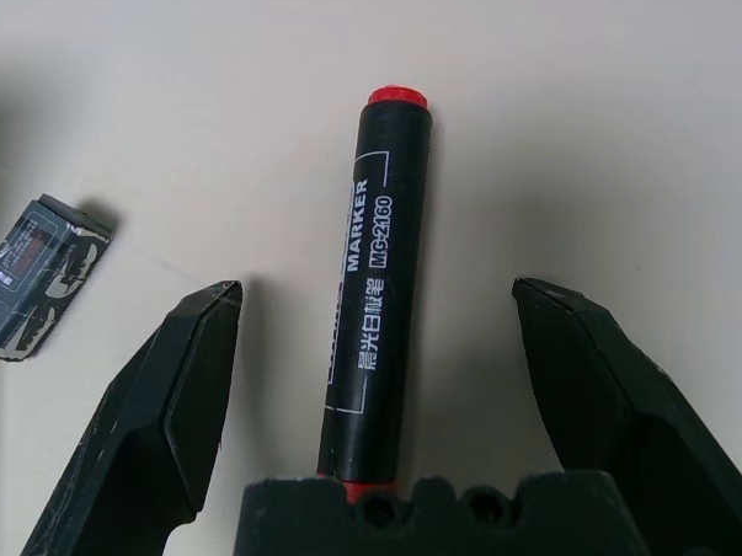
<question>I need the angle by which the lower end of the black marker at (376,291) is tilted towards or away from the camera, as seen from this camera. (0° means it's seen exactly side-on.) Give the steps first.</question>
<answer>Ends: lower (355,501); upper (396,86)
Axis, upper to lower (right, down, forward): (-0.10, 0.98, -0.15)
Result: 9 degrees towards the camera</answer>
